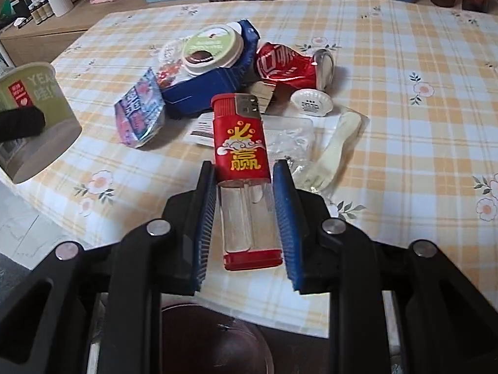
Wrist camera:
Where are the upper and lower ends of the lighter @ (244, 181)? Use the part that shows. (234, 93) and (254, 269)
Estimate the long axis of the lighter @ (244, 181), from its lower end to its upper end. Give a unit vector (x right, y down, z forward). (-0.11, -0.92, 0.37)
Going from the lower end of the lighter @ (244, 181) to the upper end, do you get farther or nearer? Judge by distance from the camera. farther
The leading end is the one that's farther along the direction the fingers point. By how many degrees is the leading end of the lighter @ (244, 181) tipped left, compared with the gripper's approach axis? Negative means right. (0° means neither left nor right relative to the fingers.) 7
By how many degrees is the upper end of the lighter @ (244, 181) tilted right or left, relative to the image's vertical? left by 7°
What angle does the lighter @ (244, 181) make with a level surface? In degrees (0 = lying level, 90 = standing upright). 12°
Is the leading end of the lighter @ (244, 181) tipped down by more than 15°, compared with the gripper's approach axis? no
